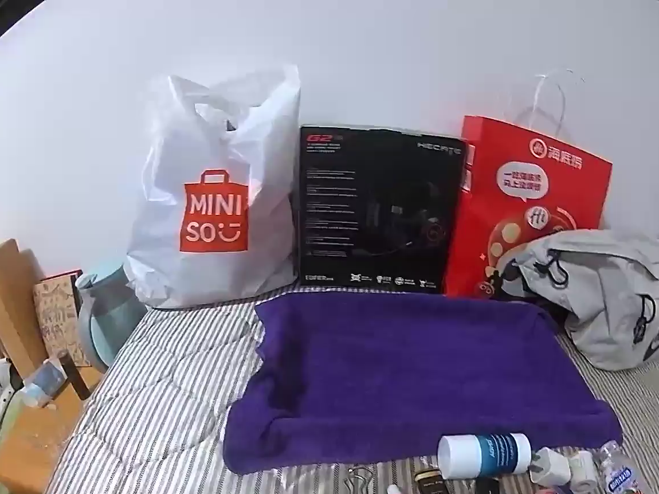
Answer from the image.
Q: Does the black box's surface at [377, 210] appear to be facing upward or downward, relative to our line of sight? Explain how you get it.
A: Normal (right, down, forward): [-0.07, 0.35, -0.93]
Result: Downward
